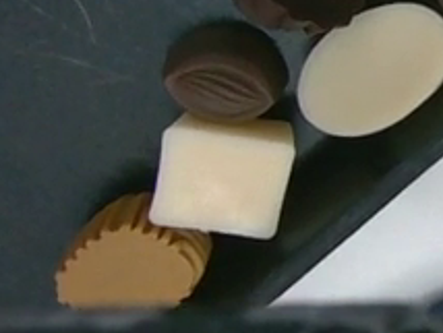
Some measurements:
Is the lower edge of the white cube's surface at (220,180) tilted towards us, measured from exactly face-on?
no
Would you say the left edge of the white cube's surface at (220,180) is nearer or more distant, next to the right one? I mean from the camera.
more distant
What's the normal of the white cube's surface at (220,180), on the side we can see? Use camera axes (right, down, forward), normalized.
(-0.17, 0.46, -0.87)
